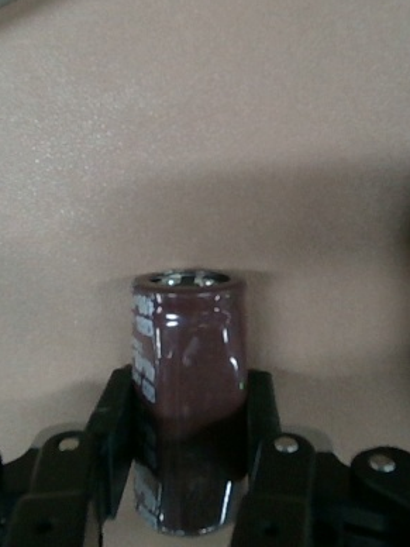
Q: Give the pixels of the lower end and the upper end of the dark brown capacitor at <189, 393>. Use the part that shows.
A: <183, 533> and <195, 269>
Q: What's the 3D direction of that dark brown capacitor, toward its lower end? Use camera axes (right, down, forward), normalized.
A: x=-0.04, y=0.99, z=0.14
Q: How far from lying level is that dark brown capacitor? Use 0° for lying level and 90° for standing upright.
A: 1 degree
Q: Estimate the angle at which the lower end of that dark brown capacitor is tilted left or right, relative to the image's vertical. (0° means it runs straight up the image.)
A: 2 degrees left
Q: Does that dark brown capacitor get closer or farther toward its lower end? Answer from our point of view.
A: Farther
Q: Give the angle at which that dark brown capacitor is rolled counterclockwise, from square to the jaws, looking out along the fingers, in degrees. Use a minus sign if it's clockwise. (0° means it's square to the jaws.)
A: -4
